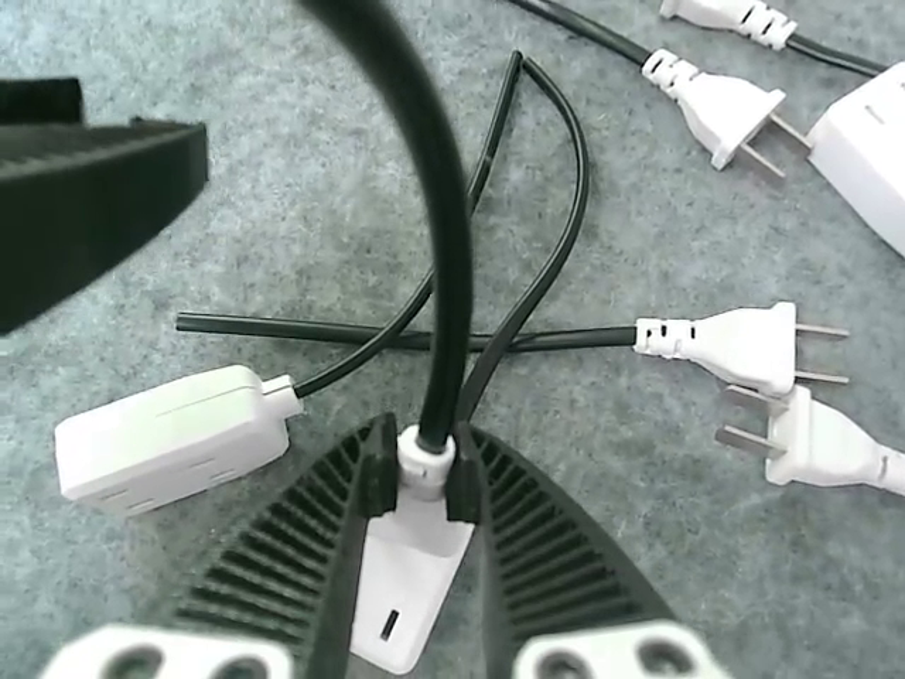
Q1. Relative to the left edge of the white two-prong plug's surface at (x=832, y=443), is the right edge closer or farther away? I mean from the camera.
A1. Farther away.

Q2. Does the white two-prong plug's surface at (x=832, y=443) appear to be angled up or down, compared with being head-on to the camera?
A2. Up.

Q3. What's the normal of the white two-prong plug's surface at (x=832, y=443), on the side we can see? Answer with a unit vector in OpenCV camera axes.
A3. x=0.09, y=-0.38, z=-0.92

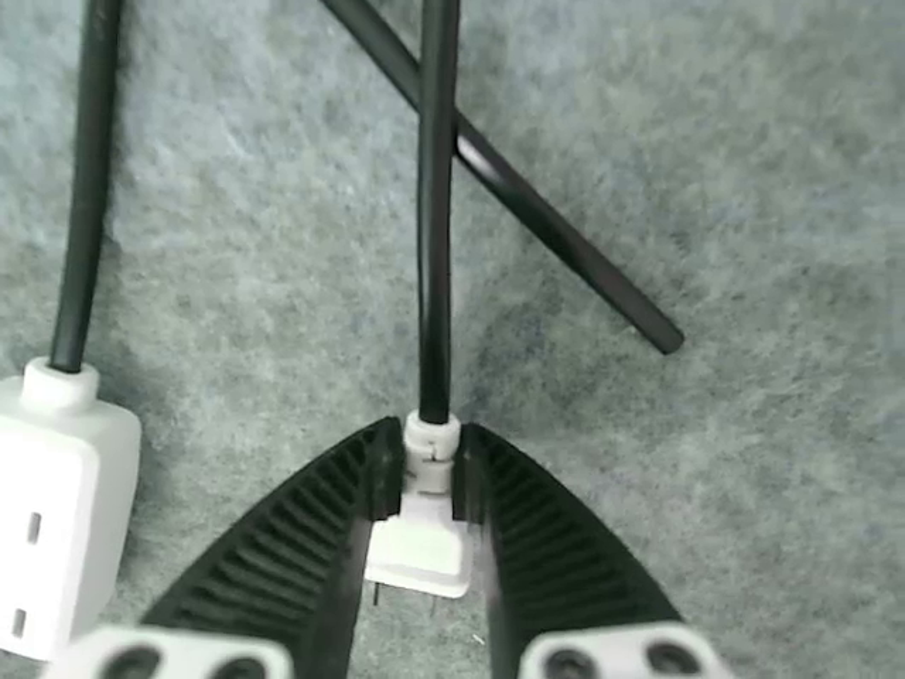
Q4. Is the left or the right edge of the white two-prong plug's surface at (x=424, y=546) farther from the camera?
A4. Left.

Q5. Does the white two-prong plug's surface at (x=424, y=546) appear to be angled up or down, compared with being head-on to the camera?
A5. Down.

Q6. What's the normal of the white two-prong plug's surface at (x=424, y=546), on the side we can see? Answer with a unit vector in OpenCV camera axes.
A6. x=-0.12, y=0.09, z=-0.99

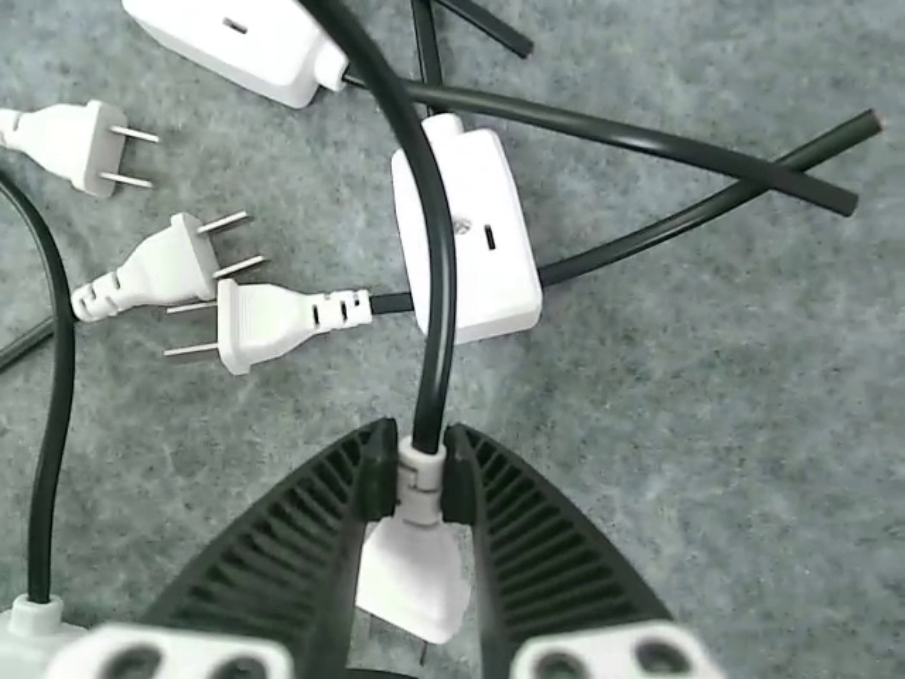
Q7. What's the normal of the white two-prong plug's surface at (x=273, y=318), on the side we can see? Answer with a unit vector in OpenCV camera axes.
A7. x=0.06, y=-0.23, z=-0.97

